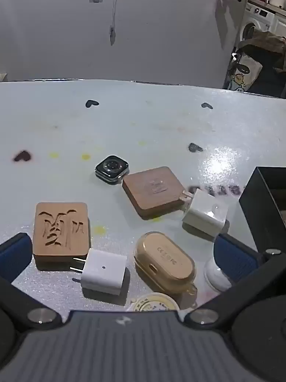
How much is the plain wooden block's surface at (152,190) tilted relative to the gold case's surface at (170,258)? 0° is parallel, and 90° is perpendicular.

1 degree

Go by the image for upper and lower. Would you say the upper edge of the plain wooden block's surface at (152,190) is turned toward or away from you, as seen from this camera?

away

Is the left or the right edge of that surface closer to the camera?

left

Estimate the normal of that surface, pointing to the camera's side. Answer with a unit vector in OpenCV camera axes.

(0.15, -0.65, -0.74)

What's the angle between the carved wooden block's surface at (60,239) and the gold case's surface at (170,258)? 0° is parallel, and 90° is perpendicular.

1 degree

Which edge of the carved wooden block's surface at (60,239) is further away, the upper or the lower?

upper

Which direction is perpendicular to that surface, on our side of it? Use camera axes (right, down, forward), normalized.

(0.15, -0.67, -0.73)

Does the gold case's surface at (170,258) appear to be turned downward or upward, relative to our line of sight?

up

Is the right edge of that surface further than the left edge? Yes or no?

yes

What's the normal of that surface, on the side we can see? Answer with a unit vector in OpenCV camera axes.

(0.13, -0.66, -0.74)

